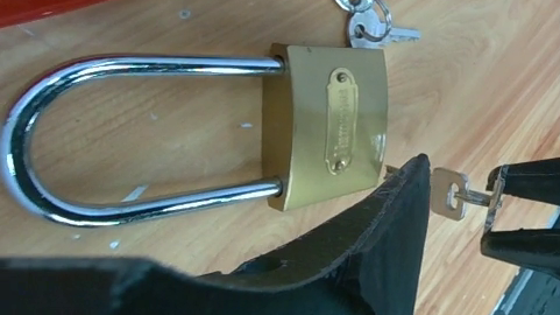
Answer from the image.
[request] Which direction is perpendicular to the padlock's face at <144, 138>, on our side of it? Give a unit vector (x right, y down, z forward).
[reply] x=0.58, y=0.19, z=-0.79
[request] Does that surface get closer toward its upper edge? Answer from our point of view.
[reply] Yes
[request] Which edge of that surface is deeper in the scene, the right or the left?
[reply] The right edge
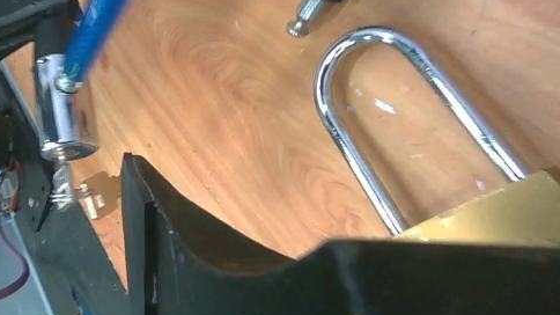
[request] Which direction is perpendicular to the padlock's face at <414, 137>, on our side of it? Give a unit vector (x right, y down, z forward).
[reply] x=-0.64, y=0.11, z=-0.76
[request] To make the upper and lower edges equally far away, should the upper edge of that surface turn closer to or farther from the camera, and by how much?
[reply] Turn it farther from the camera by 6°
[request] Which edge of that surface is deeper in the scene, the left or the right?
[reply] The left edge
